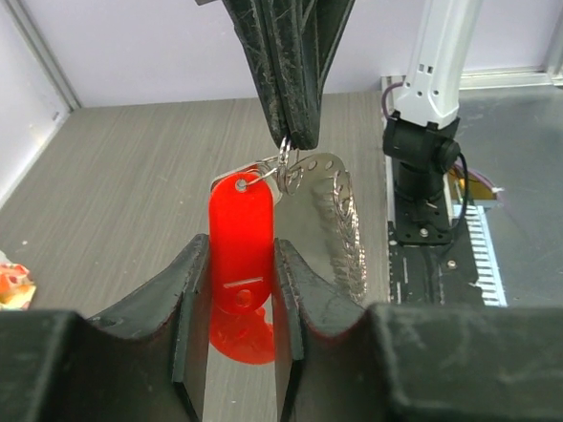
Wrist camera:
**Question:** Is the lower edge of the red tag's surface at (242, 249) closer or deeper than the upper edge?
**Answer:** deeper

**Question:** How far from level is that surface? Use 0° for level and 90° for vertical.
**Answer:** 62°

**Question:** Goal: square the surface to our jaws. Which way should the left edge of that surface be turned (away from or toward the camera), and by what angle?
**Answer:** turn it 8° away from the camera

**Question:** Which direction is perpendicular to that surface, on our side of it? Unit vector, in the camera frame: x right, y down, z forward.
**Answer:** [0.21, 0.31, -0.93]

